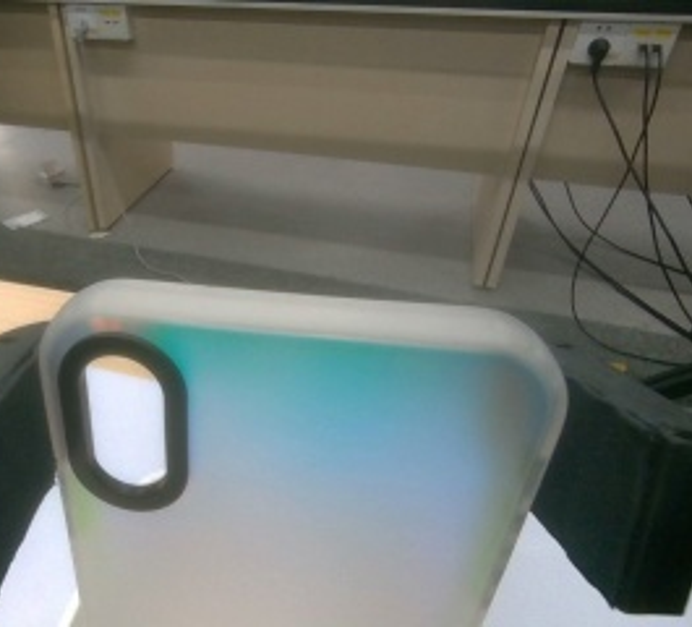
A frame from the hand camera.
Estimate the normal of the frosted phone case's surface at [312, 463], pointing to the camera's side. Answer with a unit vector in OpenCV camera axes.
x=0.10, y=0.43, z=-0.90
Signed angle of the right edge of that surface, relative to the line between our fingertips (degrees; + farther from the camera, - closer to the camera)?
-6
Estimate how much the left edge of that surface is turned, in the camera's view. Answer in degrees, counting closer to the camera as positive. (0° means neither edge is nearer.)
2
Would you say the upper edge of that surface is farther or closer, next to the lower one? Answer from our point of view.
Closer
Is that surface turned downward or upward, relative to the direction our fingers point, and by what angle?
8 degrees downward
